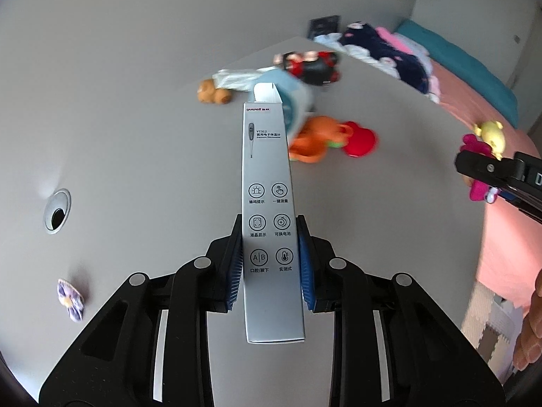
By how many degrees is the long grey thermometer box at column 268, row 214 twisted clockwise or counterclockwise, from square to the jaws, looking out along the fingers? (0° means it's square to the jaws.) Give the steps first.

Ends: upper column 263, row 83; lower column 274, row 343
Axis, lower to upper (right, down, forward): x=-0.05, y=-0.94, z=0.35
Fingers: x=-0.01, y=-0.39, z=0.92
Result: CCW by 4 degrees

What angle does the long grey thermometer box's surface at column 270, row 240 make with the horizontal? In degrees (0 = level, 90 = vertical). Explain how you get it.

Normal (right, down, forward): x=0.03, y=-0.35, z=-0.94
Up: x=0.04, y=-0.44, z=-0.90
Result: 6 degrees

